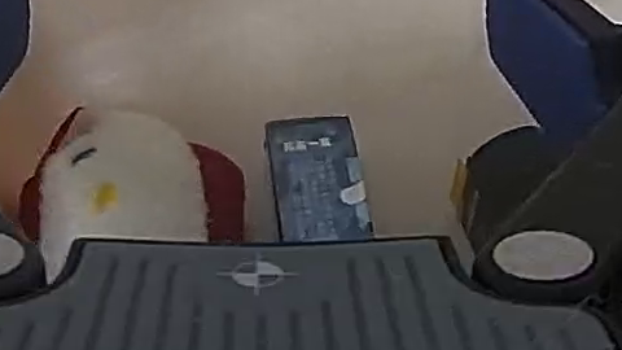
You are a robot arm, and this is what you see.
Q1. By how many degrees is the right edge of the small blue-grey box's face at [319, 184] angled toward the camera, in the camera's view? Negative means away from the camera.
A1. 5

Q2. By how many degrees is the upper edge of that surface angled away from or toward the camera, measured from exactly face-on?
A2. 20 degrees away

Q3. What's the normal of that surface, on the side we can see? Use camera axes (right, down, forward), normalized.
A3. x=-0.08, y=-0.36, z=-0.93

